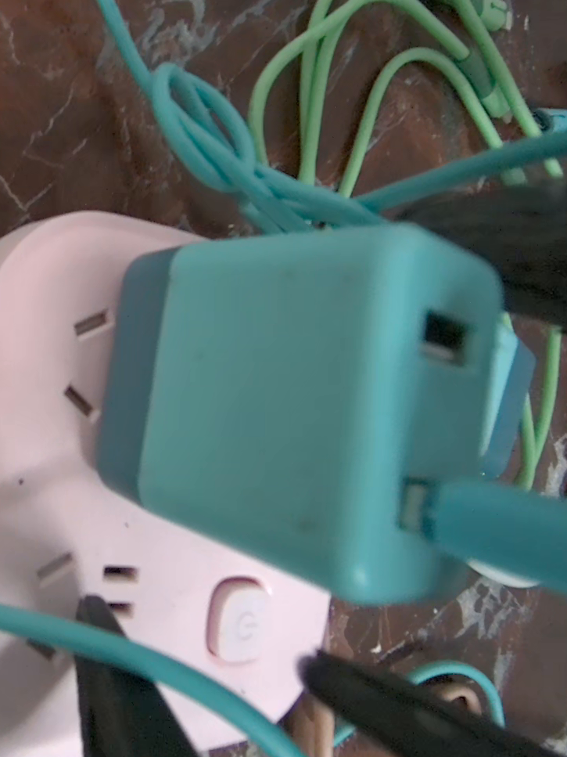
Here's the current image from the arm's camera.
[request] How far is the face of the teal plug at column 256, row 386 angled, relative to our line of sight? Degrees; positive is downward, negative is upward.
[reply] -8
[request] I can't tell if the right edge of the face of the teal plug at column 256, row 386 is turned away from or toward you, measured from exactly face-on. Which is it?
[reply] Toward me.
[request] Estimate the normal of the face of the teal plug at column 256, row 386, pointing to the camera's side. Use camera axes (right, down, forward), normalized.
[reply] (-0.53, -0.12, -0.84)
